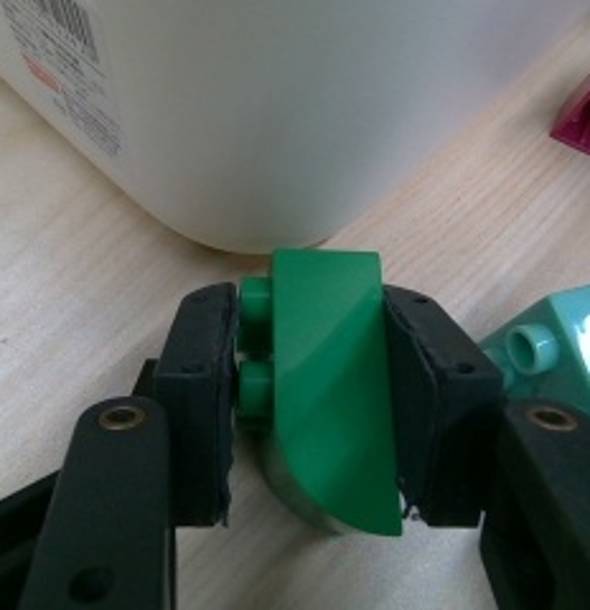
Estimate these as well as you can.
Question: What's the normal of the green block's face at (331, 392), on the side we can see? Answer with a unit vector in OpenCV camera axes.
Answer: x=0.17, y=-0.41, z=-0.89

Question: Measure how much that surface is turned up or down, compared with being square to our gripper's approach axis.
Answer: 42° up

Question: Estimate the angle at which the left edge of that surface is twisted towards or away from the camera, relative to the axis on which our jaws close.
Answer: 6° towards

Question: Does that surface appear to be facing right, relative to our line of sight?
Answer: yes

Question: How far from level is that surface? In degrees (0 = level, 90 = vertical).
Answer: 3°

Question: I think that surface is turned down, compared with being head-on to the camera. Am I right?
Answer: no

